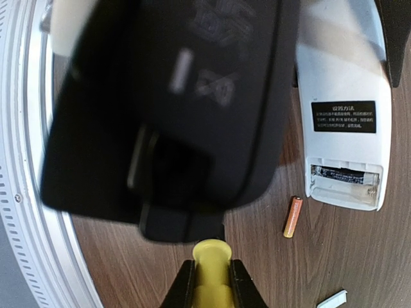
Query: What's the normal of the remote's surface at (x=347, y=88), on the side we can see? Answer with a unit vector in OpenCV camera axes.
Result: x=-0.72, y=0.36, z=-0.60
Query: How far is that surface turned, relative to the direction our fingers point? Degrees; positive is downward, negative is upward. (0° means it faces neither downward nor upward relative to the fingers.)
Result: 5
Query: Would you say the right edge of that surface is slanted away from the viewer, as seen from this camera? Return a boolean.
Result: False
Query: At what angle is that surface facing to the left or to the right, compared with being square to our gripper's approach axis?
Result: 45° to the left
